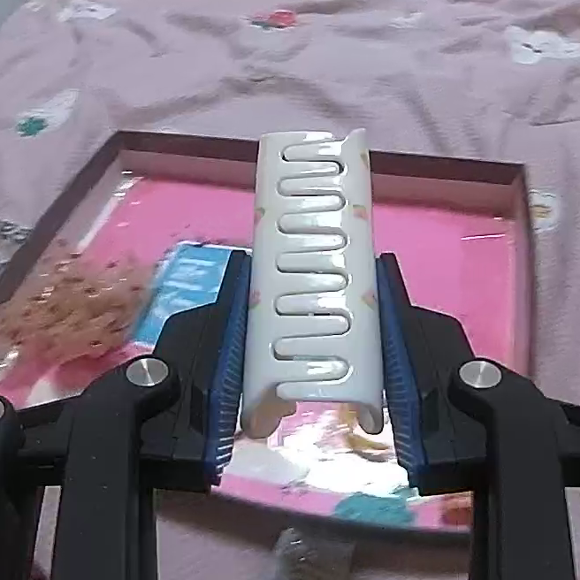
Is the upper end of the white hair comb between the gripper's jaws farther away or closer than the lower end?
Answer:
farther away
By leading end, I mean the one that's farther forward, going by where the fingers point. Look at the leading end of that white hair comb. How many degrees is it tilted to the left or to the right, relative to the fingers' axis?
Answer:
0°
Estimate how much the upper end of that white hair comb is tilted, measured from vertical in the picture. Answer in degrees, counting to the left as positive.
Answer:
0
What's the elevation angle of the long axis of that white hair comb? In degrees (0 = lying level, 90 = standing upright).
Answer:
5°
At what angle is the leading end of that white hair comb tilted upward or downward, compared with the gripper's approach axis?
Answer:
30° up
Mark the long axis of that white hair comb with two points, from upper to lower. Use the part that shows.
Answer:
(312, 130) and (311, 437)
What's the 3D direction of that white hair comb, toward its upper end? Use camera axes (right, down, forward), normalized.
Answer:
x=0.03, y=-0.87, z=0.49
